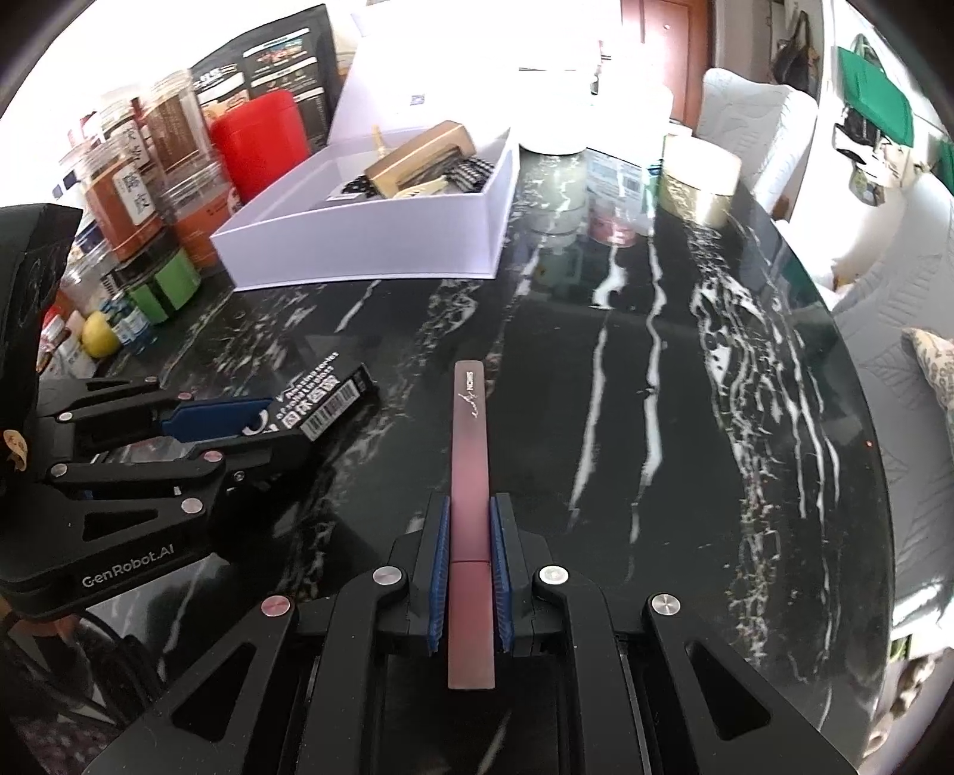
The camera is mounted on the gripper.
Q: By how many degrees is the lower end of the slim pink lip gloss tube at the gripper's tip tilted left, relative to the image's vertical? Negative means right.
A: -1
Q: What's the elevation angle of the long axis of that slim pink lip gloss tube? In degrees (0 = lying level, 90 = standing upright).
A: 2 deg
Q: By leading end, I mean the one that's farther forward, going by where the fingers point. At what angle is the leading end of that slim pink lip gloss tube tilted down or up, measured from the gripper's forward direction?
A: 39 deg up
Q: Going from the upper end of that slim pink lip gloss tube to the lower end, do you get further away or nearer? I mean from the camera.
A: nearer
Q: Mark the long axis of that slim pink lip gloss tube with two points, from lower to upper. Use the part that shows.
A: (472, 689) and (468, 360)
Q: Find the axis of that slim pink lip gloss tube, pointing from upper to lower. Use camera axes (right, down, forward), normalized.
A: x=0.02, y=0.77, z=-0.64
